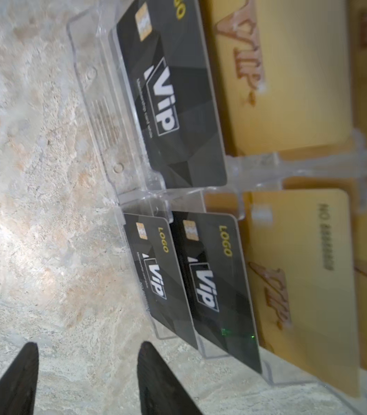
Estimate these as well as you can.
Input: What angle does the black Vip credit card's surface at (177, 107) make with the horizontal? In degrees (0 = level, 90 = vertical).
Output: 59 degrees.
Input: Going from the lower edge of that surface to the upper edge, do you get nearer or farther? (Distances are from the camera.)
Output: Nearer.
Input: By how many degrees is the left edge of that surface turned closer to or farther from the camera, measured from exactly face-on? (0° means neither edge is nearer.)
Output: Farther by 42 degrees.
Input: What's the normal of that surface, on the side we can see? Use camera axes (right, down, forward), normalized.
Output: (-0.66, 0.34, -0.67)
